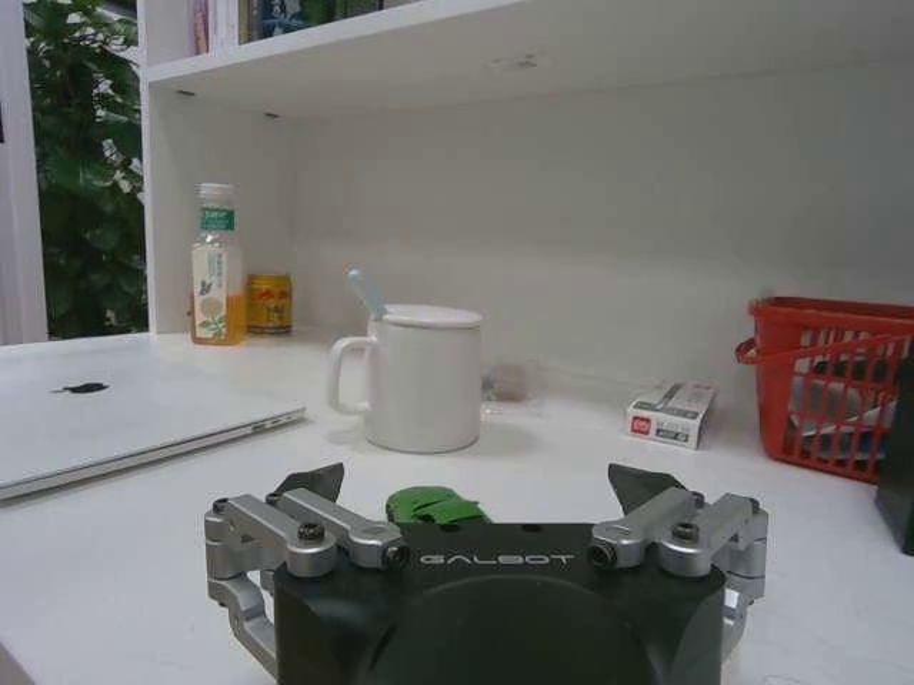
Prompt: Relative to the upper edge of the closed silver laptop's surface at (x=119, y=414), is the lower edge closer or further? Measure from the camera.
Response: Closer

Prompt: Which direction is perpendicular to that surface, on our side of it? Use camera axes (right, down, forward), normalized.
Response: [0.04, -0.98, -0.18]

